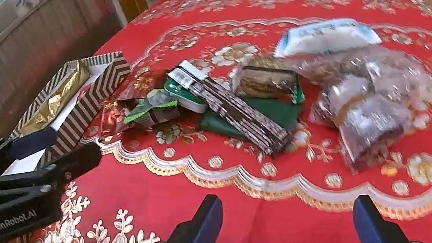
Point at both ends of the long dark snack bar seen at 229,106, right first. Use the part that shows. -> 285,148 and 174,64
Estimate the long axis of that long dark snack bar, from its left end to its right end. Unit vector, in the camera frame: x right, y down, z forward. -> x=0.67, y=0.54, z=-0.51
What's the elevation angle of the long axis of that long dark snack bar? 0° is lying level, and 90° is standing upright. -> 13 deg
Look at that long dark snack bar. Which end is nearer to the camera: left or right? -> right
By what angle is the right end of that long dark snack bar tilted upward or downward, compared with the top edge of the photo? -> 37 deg down
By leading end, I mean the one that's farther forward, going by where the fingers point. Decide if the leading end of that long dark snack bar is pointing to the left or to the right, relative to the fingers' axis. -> left
